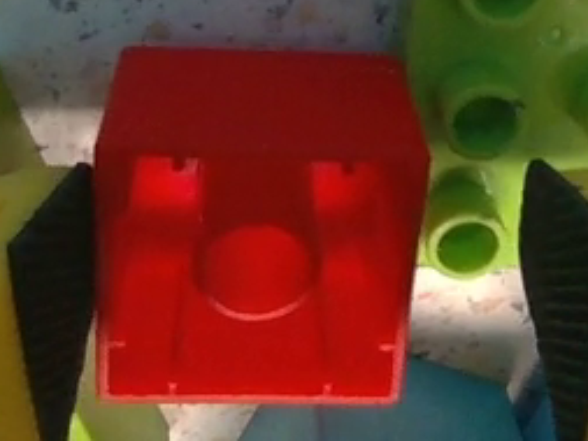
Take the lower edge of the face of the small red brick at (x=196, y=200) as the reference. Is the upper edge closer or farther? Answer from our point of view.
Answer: closer
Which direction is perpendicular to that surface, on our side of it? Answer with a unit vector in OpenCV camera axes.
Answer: (0.01, 0.56, -0.83)
